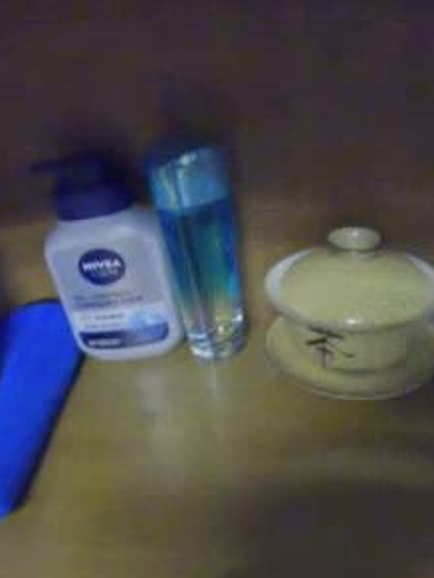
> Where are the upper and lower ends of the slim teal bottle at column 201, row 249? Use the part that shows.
column 183, row 141 and column 219, row 359
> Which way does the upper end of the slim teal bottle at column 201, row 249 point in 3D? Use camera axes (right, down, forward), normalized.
[-0.10, -0.79, -0.60]
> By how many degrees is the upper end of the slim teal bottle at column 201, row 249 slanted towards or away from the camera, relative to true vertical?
7° towards.
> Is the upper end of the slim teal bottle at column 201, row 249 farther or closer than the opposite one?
Closer.
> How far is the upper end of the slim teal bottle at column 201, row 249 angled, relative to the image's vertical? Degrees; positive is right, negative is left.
-9
